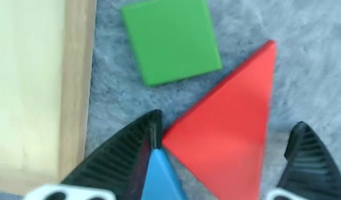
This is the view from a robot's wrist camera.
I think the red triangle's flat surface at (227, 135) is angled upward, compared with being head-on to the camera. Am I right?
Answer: No
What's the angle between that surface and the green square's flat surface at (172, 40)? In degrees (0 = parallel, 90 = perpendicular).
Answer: 1°
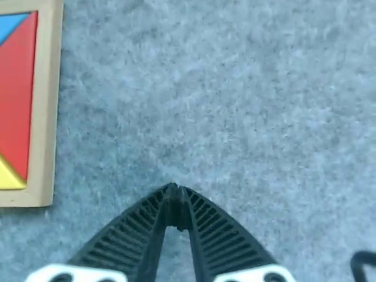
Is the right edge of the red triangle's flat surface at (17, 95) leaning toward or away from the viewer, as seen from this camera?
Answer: Toward the viewer
